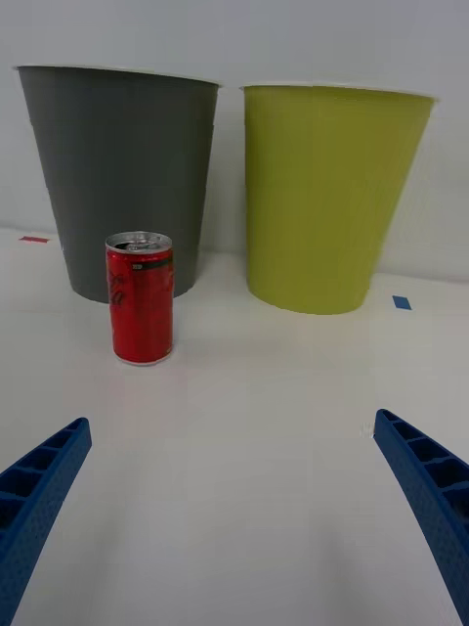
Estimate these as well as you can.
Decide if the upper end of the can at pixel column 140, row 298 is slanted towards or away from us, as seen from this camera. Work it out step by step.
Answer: Ends: upper column 137, row 231; lower column 143, row 364
Axis, lower to upper (right, down, forward): x=0.06, y=-0.90, z=-0.43
Result: towards
